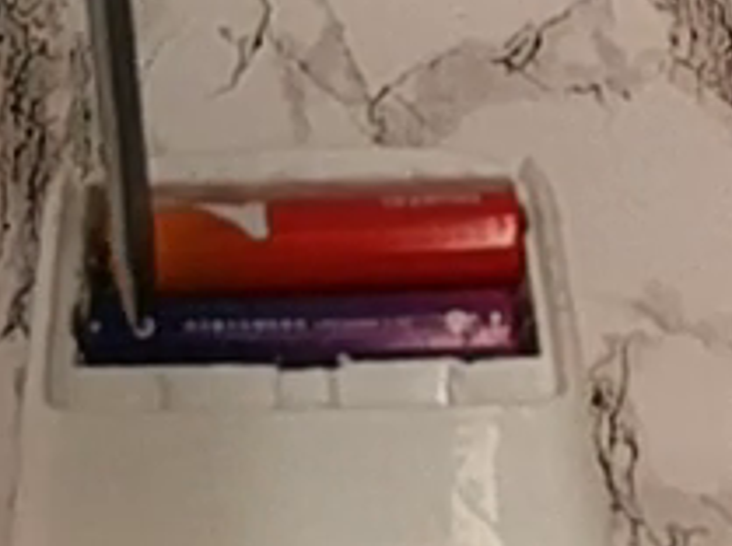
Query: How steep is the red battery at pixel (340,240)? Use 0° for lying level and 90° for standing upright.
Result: 18 deg
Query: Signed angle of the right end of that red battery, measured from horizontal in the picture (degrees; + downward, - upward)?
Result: -1
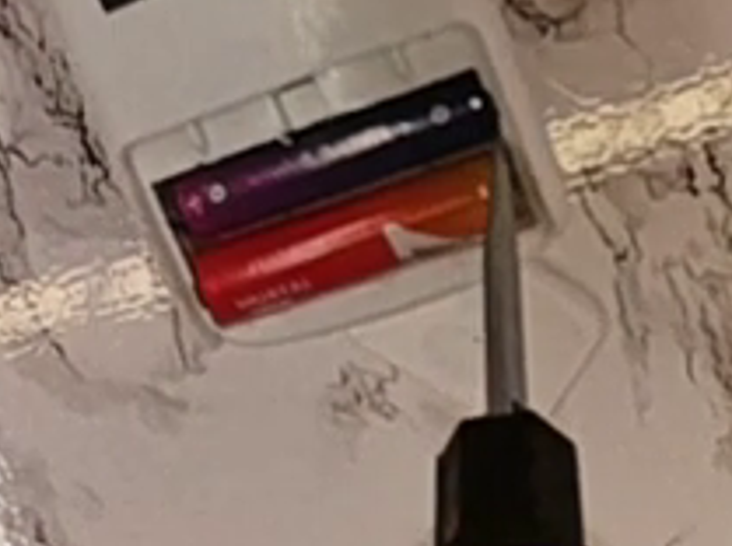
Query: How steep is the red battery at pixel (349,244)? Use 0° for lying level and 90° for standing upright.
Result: 16 deg
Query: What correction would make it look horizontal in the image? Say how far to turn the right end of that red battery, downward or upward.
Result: turn it 19 deg downward
